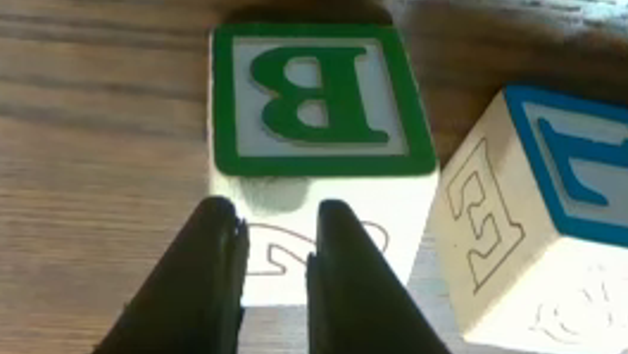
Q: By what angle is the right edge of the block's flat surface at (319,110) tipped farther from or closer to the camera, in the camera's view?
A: 7 degrees farther
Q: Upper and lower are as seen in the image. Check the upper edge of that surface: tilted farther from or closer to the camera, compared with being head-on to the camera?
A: farther
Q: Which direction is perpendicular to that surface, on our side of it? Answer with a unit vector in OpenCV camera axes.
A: (0.09, -0.59, -0.80)
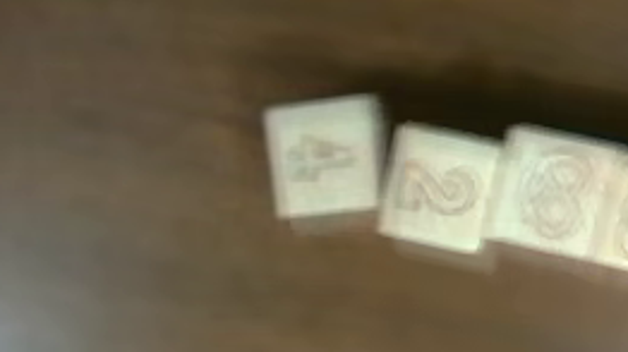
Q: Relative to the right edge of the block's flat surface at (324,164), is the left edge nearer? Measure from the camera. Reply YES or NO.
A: NO
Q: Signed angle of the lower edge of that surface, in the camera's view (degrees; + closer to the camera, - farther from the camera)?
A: -2
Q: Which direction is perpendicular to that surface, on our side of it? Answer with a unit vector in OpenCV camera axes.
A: (-0.18, 0.05, -0.98)
